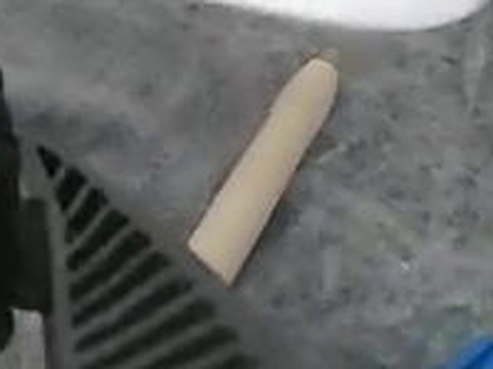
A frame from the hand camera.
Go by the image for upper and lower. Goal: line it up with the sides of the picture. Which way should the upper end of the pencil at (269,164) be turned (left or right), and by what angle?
Turn it left by 31°.

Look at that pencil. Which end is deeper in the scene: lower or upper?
Upper.

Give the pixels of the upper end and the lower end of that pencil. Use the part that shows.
(331,61) and (206,267)

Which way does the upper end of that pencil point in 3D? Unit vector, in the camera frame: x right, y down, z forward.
[0.47, -0.75, 0.46]

